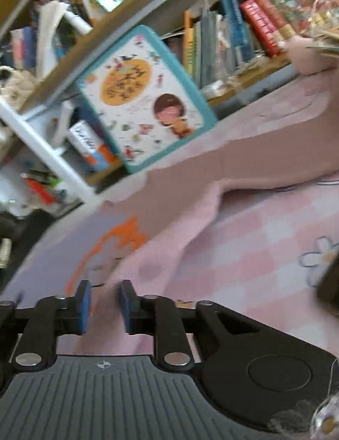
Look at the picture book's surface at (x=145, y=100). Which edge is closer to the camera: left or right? Right.
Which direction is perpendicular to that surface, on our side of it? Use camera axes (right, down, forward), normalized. [-0.31, 0.39, -0.87]
